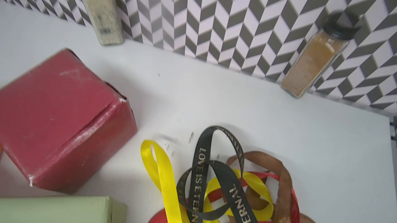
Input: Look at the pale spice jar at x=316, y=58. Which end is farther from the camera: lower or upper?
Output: lower
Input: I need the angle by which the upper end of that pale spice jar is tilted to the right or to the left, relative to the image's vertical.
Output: right by 40 degrees
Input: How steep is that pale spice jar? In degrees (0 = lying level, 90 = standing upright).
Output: 84 degrees
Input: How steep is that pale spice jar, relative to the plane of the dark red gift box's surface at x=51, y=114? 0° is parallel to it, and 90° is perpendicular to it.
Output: 81 degrees
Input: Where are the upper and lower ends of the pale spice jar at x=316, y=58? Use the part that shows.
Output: x=353, y=14 and x=288, y=92
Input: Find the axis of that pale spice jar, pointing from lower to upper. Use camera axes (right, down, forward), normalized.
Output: x=0.22, y=-0.68, z=-0.70
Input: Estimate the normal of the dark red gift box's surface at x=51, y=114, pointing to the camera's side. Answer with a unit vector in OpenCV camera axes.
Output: x=0.19, y=-0.56, z=-0.80
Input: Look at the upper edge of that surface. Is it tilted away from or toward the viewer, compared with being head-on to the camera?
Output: away
